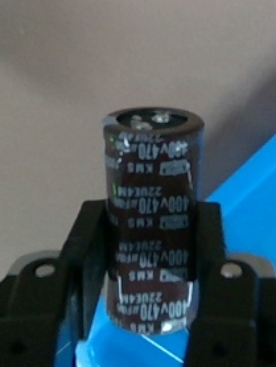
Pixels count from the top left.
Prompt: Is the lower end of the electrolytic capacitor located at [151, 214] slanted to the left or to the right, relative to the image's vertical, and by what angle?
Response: 1 deg to the right.

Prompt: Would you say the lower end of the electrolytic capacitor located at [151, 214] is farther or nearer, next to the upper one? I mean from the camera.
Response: Farther.

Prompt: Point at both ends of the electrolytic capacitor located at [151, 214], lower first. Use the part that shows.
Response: [153, 334] and [150, 107]

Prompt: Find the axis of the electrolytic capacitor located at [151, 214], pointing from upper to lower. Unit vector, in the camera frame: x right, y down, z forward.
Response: x=0.02, y=0.92, z=0.38

